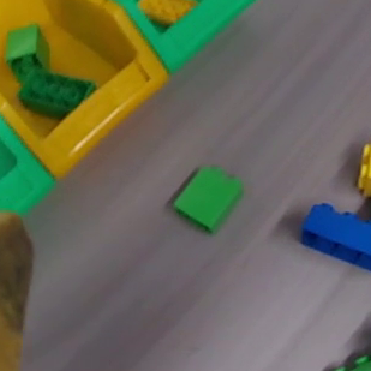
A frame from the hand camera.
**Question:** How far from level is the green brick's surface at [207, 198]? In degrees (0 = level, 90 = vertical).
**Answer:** 1 degree.

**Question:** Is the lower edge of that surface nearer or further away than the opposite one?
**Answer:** Nearer.

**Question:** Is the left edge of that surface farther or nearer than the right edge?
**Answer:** Farther.

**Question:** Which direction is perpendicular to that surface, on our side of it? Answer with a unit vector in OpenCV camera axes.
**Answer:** [-0.17, -0.43, -0.89]

